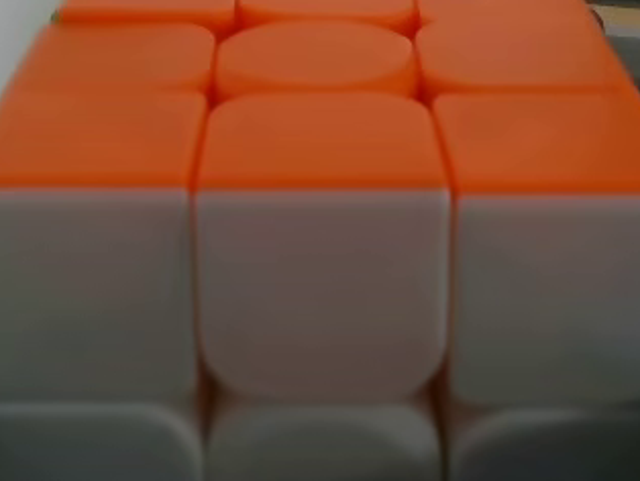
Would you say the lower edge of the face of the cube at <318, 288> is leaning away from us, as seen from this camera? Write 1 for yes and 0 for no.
1
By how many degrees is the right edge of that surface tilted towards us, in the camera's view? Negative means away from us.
-3
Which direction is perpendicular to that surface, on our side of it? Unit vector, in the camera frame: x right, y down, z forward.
(0.04, 0.49, -0.87)
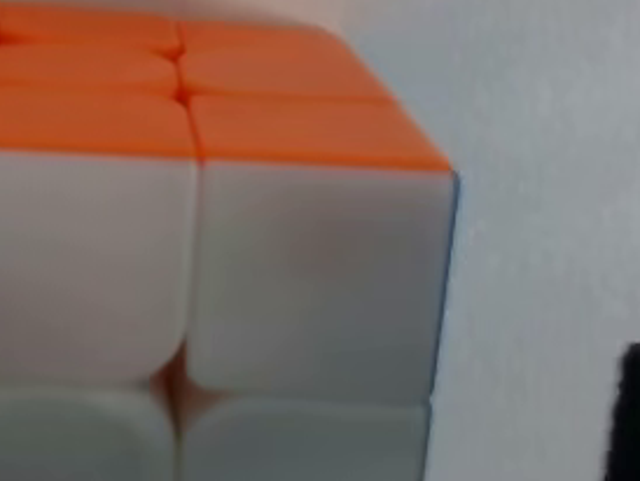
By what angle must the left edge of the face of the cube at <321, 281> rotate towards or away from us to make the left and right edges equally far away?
turn it away from us by 11 deg
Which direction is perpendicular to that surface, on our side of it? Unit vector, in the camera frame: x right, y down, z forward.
(0.18, 0.26, -0.95)
